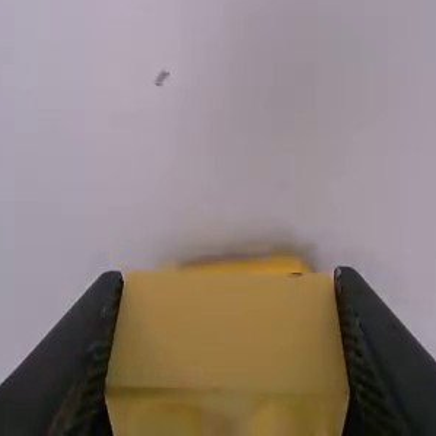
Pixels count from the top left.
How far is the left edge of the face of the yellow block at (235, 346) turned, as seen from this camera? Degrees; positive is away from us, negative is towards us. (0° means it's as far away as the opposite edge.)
1

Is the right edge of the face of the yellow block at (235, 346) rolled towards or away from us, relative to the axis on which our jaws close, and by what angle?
towards us by 1°

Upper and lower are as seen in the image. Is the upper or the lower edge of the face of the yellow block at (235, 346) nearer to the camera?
the lower edge

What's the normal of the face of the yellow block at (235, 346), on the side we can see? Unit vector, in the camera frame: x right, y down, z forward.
[-0.04, -0.47, -0.88]

